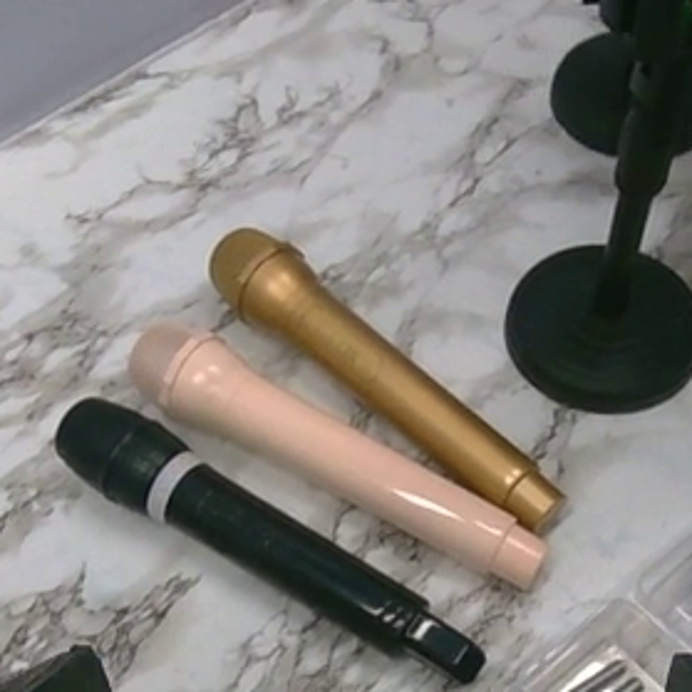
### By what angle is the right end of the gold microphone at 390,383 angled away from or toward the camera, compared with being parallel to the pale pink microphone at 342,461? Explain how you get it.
Ends: right 550,518; left 221,241
Axis, left to right (right, down, forward): [0.70, 0.57, -0.43]
Other ends: right 540,567; left 133,349
Other axis, left to right: [0.84, 0.42, -0.34]
Result: 5 degrees toward.

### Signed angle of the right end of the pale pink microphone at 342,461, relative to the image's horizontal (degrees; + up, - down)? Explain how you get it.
Ends: right 540,567; left 133,349
Result: -28

